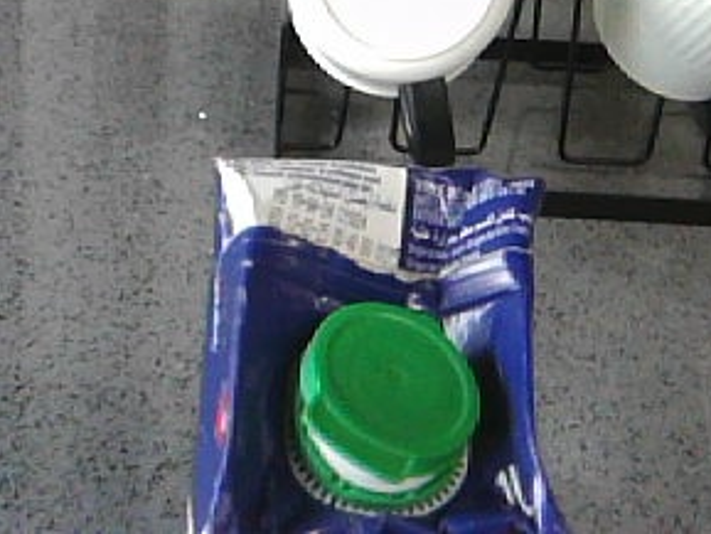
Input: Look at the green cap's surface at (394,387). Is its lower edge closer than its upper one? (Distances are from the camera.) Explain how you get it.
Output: Normal (right, down, forward): x=0.25, y=-0.69, z=-0.68
Result: yes
